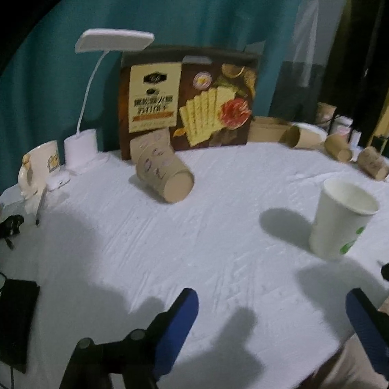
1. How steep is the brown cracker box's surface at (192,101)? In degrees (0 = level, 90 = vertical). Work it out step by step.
Normal (right, down, forward): x=0.30, y=0.47, z=-0.83
Up: x=-0.02, y=-0.86, z=-0.52
Result: 89°.
